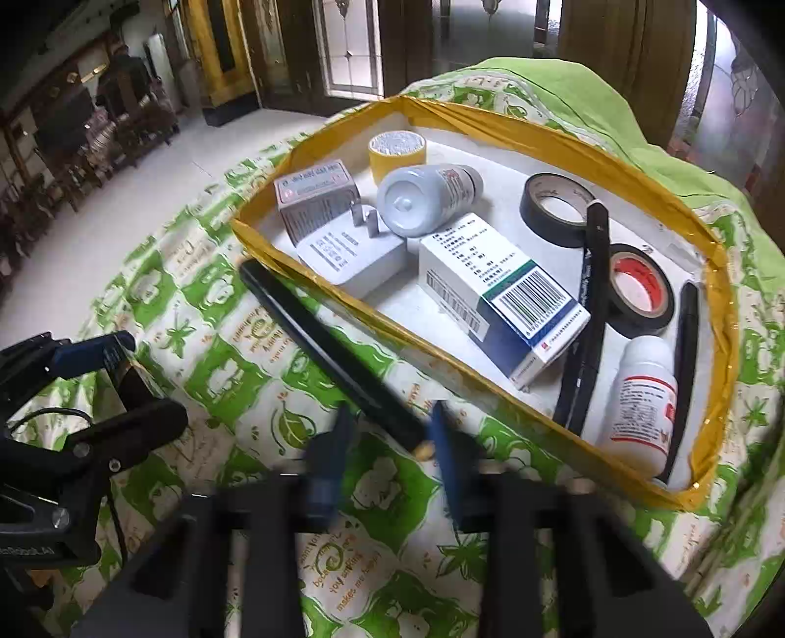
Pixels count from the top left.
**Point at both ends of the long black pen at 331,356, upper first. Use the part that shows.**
244,261 and 425,445

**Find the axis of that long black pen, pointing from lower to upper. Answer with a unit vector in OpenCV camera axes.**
(-0.72, -0.60, 0.36)

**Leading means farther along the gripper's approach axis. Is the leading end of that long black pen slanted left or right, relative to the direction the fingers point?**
Left.

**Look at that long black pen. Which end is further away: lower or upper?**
The upper end.

